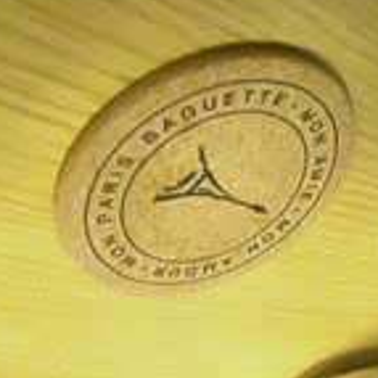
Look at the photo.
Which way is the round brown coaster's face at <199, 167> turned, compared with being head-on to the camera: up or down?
Down
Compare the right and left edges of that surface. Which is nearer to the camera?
Left
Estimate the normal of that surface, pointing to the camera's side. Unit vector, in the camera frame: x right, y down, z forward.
[0.49, 0.59, -0.64]
